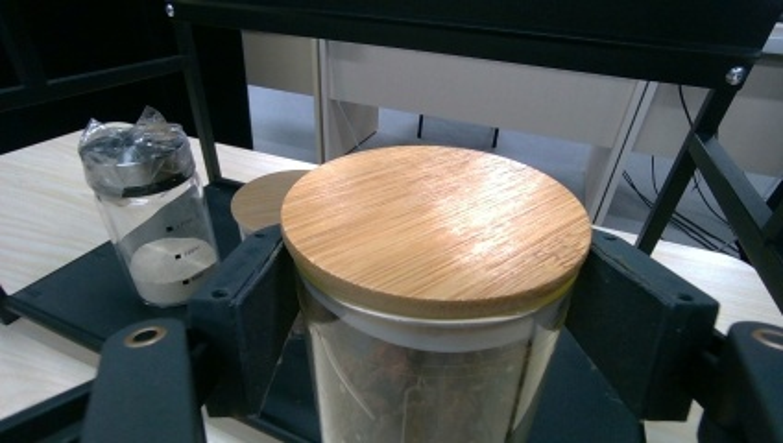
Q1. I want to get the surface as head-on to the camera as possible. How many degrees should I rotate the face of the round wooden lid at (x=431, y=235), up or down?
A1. Turn it down by 52 degrees.

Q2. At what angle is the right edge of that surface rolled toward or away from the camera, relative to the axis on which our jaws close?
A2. 0 degrees.

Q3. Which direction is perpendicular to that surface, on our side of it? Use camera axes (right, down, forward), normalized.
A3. x=0.01, y=-0.80, z=-0.59

